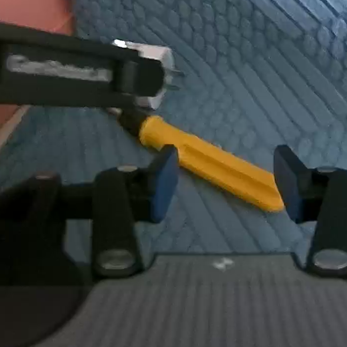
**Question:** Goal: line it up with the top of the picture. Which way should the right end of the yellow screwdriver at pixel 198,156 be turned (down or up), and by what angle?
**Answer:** turn it 29° up

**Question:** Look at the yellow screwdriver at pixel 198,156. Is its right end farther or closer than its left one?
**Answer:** closer

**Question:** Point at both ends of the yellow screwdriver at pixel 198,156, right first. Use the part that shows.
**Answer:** 286,201 and 112,106

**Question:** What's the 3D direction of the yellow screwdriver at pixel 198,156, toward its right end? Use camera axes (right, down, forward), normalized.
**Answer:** (0.78, 0.47, -0.41)

